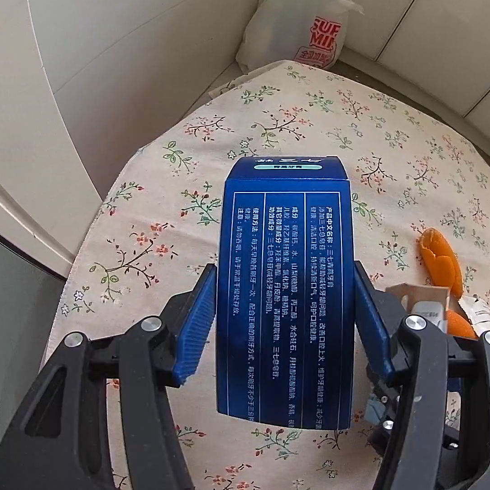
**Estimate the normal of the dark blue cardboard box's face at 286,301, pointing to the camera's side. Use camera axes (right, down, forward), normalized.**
(-0.25, -0.19, -0.95)

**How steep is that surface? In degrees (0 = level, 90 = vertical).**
25°

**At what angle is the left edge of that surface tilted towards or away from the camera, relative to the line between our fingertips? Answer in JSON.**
{"direction": "away", "degrees": 8}

